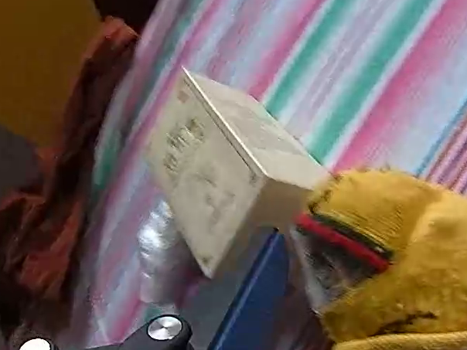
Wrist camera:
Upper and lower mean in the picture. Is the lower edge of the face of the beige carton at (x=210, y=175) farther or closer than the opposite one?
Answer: Closer
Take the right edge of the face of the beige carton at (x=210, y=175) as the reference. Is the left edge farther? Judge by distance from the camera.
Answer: Yep
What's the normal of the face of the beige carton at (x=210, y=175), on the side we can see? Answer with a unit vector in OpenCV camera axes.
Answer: x=-0.77, y=-0.21, z=-0.61
